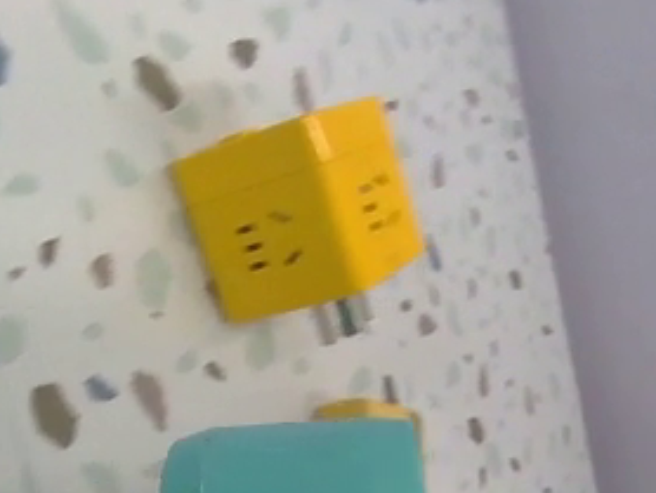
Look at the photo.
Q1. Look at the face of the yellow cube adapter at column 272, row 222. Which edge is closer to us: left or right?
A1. right

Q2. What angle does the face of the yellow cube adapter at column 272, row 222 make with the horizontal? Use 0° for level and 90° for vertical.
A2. 90 deg

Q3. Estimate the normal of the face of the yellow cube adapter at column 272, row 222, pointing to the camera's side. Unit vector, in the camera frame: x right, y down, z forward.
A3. (-0.45, 0.23, -0.86)

